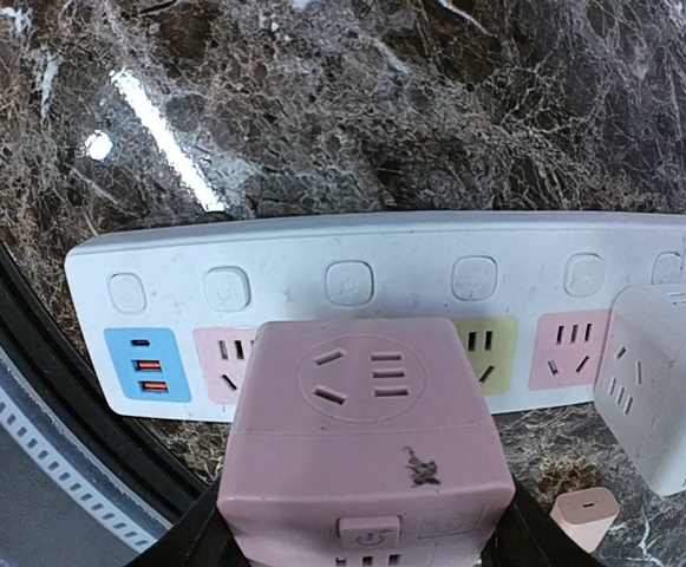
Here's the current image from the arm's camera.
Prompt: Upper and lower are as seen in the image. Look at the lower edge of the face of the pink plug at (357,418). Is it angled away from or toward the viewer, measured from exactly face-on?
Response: Toward.

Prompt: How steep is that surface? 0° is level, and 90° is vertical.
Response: 80 degrees.

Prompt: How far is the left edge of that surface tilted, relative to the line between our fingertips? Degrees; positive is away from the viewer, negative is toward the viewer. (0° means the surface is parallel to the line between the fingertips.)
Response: 0

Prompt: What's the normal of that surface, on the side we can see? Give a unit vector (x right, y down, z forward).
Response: (-0.03, -0.87, -0.50)

